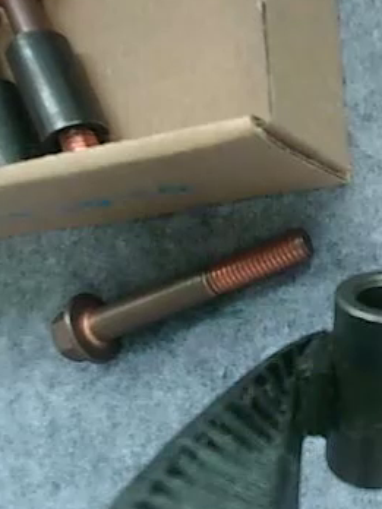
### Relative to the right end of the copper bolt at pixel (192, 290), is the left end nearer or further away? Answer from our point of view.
Further away

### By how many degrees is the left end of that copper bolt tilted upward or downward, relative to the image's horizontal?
Downward by 22 degrees

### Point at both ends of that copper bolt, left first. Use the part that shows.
(55, 344) and (312, 242)

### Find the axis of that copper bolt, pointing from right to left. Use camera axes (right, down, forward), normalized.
(-0.83, 0.35, 0.44)

